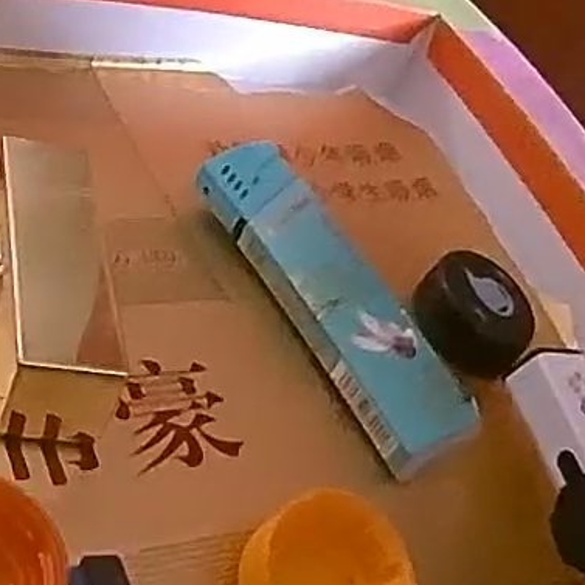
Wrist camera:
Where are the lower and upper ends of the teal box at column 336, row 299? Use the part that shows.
column 442, row 455 and column 223, row 148

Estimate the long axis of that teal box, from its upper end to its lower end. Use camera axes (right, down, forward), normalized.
(0.54, 0.75, -0.39)

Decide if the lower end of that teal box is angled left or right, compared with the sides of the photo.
Right.

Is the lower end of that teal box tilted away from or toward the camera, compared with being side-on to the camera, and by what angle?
22° toward.

